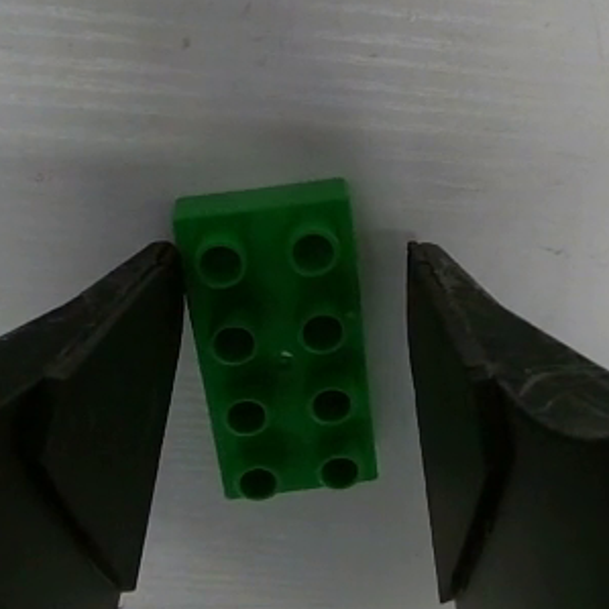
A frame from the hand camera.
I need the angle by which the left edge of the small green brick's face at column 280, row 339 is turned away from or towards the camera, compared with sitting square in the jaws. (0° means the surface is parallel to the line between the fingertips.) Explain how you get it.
Normal (right, down, forward): [0.06, 0.46, -0.89]
Line between the fingertips: [1.00, 0.00, -0.03]
Result: 5 deg towards.

